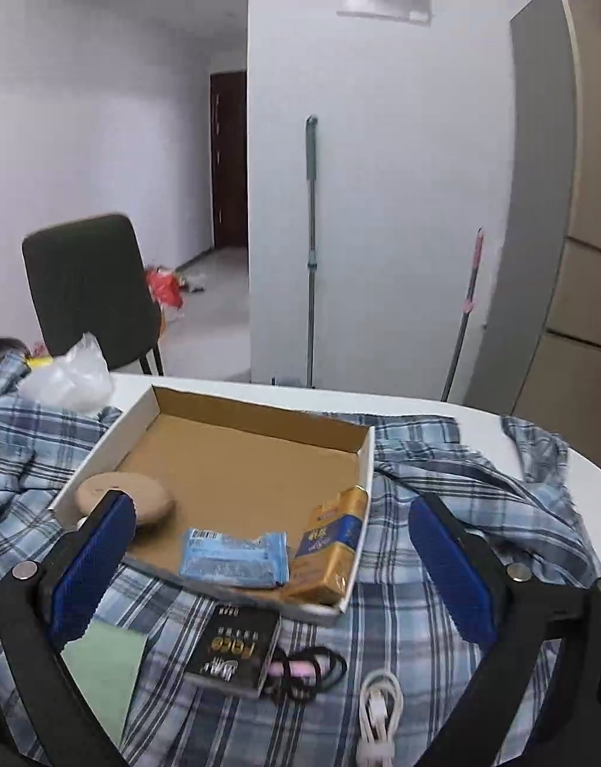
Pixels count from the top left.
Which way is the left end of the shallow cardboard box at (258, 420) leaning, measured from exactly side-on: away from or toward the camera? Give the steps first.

Ends: left (151, 398); right (365, 440)
Axis, right to left (right, down, forward): (-0.97, -0.17, 0.15)
Result: Away from the camera.

